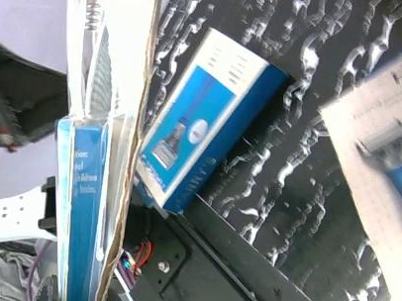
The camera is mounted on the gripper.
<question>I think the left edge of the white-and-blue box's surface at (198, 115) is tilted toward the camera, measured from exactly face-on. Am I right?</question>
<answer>no</answer>
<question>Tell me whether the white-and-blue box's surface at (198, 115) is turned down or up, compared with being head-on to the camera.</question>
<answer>up</answer>
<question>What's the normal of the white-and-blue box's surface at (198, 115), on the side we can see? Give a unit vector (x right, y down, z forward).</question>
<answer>x=-0.70, y=-0.31, z=-0.64</answer>
